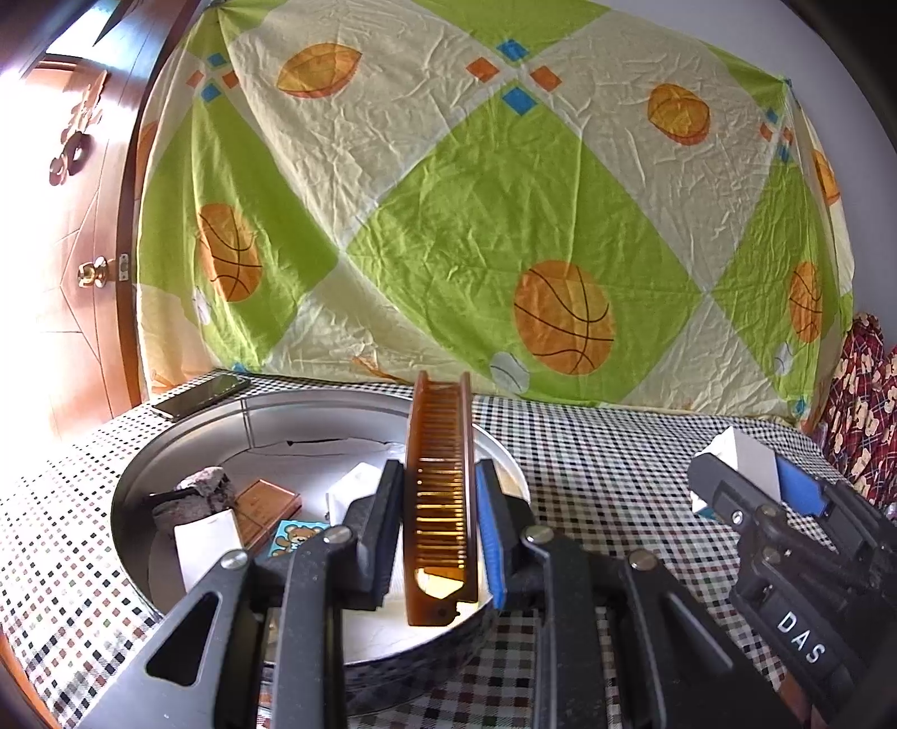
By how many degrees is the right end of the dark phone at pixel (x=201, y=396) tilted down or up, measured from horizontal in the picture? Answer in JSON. {"direction": "up", "degrees": 25}
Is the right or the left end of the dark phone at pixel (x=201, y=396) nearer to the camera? left
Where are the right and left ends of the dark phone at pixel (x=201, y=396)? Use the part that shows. (x=248, y=375) and (x=155, y=418)
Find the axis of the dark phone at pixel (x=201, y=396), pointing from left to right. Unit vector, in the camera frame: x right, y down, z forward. [0.30, -0.27, 0.92]
